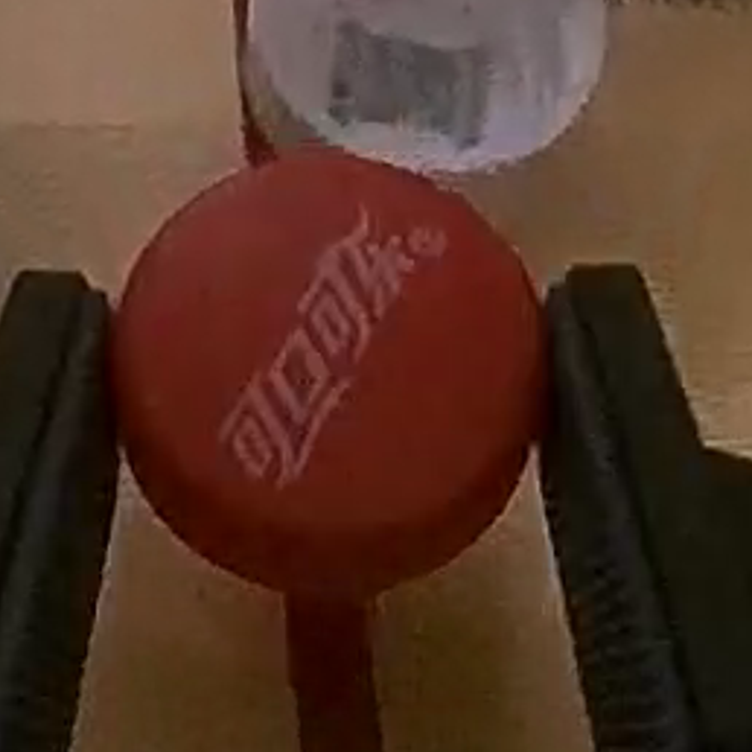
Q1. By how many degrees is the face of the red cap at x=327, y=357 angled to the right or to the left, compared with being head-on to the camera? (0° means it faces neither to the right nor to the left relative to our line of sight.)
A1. 2° right

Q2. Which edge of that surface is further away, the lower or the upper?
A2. upper

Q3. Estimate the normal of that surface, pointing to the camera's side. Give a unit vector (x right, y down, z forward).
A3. (0.06, -0.33, -0.94)

